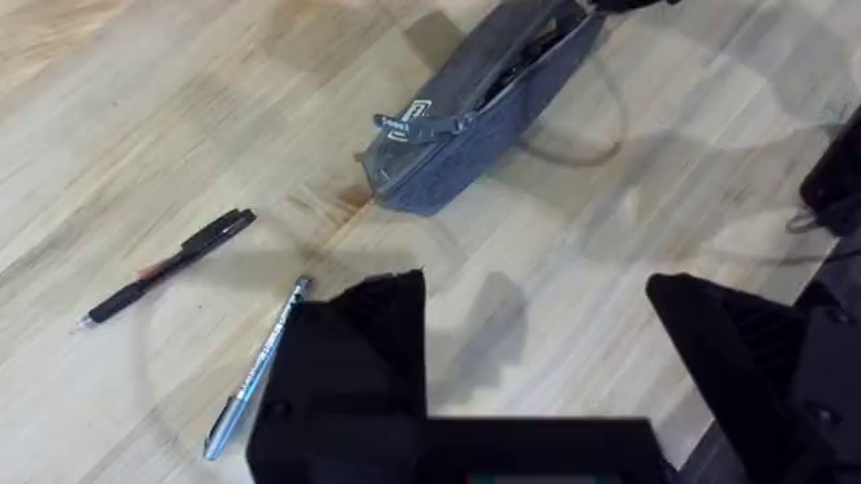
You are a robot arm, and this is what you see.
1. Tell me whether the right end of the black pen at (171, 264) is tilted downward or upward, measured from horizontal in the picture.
upward
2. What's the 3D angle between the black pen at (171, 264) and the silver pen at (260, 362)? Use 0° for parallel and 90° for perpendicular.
25°
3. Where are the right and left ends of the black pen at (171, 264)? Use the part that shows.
(250, 210) and (80, 327)
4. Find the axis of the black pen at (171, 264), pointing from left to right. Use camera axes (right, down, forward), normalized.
x=0.76, y=-0.60, z=0.26
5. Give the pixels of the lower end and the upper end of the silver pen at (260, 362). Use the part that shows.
(207, 459) and (306, 276)
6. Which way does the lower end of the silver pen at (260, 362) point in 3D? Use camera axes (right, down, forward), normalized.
x=-0.42, y=0.87, z=-0.25
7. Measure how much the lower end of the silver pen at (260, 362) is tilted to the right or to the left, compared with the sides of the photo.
to the left by 28°
